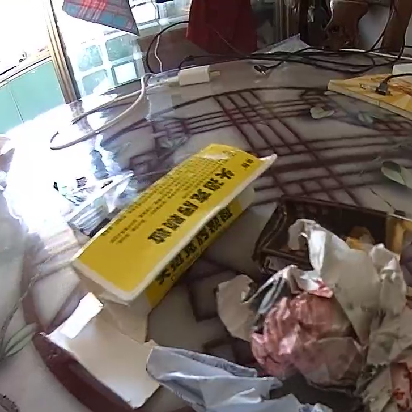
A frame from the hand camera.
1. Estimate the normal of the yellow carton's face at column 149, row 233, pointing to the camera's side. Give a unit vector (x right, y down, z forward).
(-0.02, -0.71, -0.70)
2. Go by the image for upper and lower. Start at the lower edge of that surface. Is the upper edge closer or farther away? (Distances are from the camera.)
Farther away
